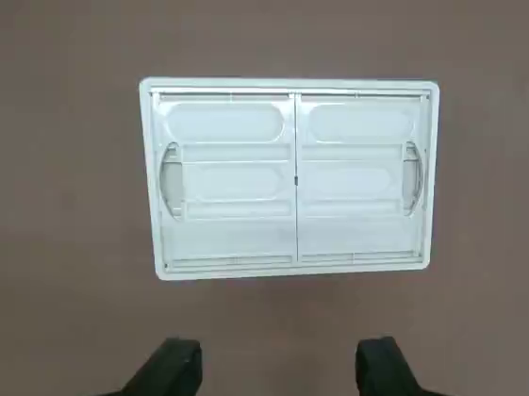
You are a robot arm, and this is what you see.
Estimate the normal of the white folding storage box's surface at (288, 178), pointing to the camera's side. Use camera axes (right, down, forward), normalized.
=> [0.01, 0.11, -0.99]
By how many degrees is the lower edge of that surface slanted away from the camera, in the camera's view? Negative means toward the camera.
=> 3
